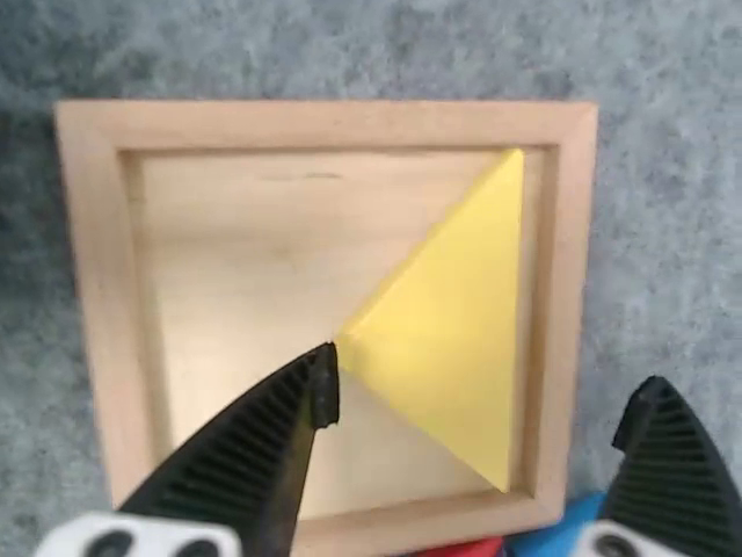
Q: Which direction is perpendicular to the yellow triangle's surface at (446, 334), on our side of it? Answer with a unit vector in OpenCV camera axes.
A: [0.16, 0.20, -0.97]
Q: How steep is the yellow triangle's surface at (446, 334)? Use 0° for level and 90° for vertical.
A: 2°
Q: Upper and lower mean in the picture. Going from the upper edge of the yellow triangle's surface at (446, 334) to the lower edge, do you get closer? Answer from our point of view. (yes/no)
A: no
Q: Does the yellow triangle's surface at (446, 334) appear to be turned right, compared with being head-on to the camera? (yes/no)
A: yes
